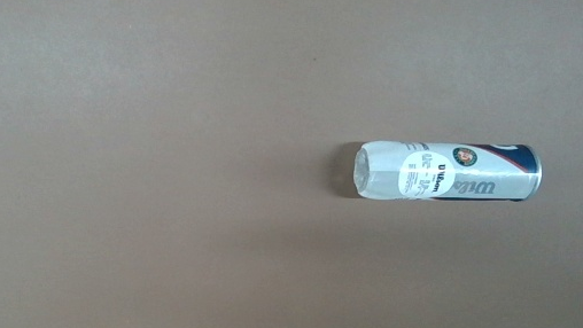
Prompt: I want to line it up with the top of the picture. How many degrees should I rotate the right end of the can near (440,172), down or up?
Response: turn it 1° up

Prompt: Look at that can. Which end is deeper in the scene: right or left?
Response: the right end

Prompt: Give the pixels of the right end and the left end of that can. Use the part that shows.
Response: (541,174) and (354,170)

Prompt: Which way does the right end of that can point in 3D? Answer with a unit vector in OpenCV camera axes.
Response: (0.98, 0.03, 0.17)

